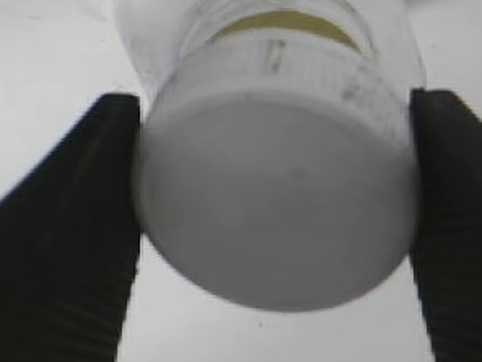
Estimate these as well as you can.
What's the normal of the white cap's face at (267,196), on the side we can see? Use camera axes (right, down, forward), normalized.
x=-0.15, y=0.51, z=-0.85

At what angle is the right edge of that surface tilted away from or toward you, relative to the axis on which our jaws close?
8 degrees toward me.

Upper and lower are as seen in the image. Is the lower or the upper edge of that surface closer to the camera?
The upper edge.

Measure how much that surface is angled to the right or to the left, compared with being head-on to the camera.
8 degrees to the left.

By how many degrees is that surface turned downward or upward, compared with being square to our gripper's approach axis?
8 degrees upward.

